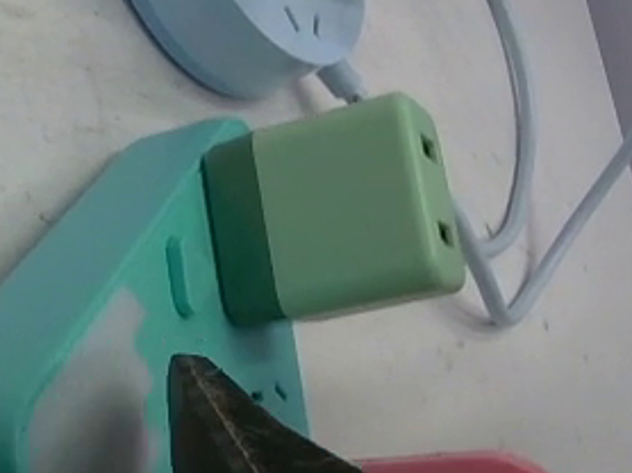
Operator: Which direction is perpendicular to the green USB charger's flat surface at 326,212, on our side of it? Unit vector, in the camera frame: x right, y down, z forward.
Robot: x=-0.29, y=-0.10, z=-0.95
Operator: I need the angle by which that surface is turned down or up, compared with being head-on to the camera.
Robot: up by 8 degrees
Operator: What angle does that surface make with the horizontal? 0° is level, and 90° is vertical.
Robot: 76 degrees
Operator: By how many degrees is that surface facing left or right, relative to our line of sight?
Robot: left by 16 degrees
